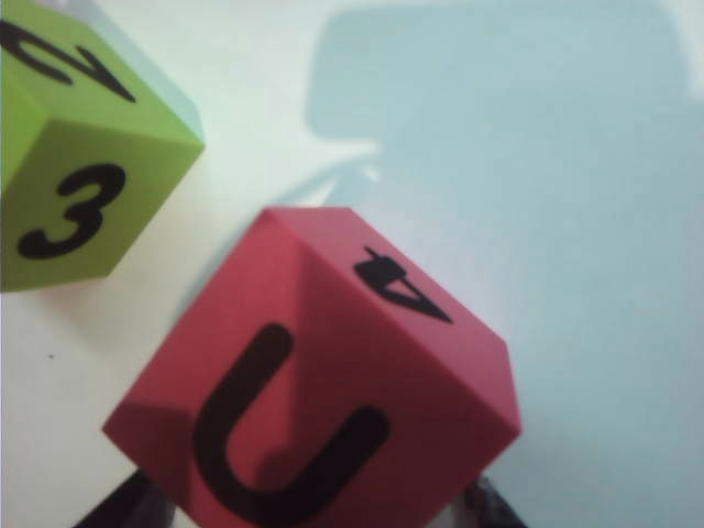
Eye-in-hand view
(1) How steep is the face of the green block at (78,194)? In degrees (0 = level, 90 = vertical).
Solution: 88 degrees
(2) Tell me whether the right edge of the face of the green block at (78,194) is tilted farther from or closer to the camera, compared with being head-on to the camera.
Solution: farther
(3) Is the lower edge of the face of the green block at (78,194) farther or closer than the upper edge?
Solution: farther
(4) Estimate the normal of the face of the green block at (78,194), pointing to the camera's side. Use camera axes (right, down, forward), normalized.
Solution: (0.70, 0.69, -0.17)
